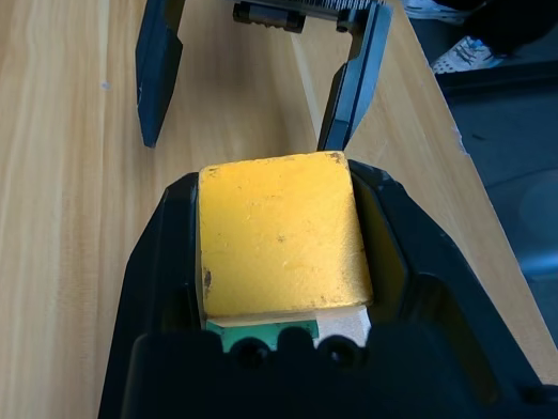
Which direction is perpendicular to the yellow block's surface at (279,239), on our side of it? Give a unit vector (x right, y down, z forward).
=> x=-0.01, y=-0.36, z=-0.93
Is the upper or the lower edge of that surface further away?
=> upper
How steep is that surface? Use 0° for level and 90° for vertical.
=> 6 degrees
